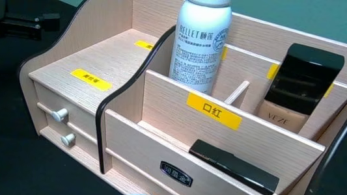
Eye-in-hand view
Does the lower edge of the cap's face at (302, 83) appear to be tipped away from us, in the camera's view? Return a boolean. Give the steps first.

Normal (right, down, forward): (-0.44, 0.43, -0.79)
Result: true

